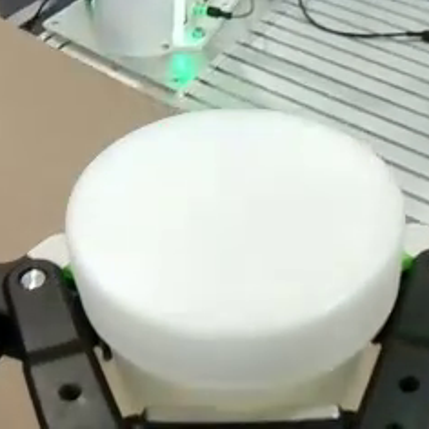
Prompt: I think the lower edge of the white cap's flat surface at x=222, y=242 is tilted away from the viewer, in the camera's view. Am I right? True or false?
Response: False.

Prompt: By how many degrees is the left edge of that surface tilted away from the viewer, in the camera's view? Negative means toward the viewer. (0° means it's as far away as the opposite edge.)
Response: 7

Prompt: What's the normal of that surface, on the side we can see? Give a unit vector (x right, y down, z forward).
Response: x=-0.10, y=-0.68, z=-0.73

